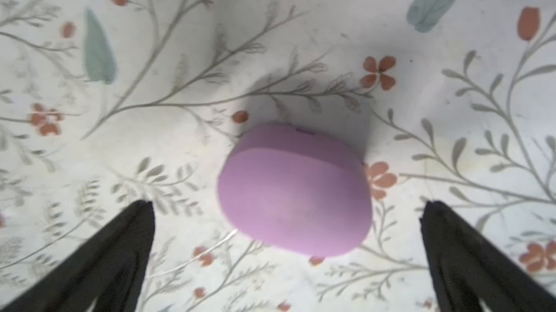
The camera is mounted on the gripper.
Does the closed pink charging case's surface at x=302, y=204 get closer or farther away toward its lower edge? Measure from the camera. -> Farther away
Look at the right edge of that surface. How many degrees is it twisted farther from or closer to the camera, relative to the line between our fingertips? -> 7 degrees closer to the camera
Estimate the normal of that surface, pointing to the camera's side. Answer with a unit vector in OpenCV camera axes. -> x=-0.18, y=0.48, z=-0.86
